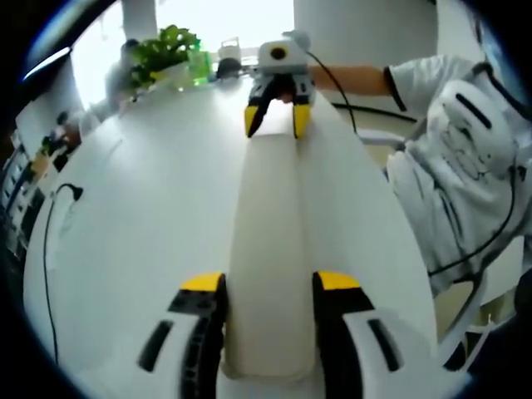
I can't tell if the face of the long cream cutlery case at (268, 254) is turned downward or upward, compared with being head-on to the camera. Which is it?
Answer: upward
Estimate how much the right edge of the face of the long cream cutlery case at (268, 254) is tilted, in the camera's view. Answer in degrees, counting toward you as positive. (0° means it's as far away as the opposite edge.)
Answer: 4
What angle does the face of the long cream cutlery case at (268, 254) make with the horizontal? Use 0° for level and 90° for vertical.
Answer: 2 degrees
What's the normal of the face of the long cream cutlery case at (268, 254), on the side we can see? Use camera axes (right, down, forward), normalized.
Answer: [-0.08, -0.64, -0.76]
